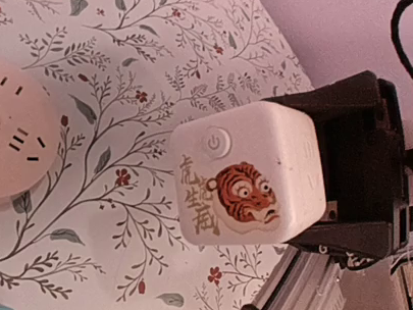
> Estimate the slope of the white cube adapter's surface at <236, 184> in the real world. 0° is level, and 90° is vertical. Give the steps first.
Normal (right, down, forward): (-0.54, 0.02, -0.84)
Up: (0.70, -0.33, -0.63)
Result: 81 degrees.
